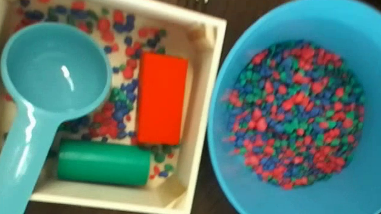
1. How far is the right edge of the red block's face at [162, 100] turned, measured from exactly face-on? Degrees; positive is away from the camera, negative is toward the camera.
5
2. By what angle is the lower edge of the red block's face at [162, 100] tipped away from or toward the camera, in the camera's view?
away by 6°
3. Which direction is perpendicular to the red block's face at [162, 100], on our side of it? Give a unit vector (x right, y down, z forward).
x=0.14, y=0.11, z=-0.98
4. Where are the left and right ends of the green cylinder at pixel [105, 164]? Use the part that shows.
[56, 159] and [150, 169]
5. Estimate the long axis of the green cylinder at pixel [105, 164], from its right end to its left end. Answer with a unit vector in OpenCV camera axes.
x=-0.98, y=-0.14, z=-0.17
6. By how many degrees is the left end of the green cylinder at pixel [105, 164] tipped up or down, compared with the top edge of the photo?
up by 6°
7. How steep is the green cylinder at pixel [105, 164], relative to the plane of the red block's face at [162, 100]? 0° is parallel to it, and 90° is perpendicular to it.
1°
